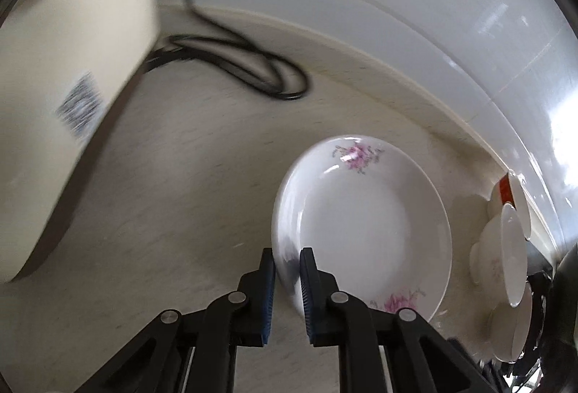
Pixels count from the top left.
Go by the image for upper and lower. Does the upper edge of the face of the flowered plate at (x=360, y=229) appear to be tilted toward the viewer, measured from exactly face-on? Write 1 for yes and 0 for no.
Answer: 0
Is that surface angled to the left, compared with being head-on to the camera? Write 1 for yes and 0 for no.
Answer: 0
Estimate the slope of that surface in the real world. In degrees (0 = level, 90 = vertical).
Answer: 4°.
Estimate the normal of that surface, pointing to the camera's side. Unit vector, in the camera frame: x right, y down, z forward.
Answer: x=0.25, y=-0.27, z=-0.93
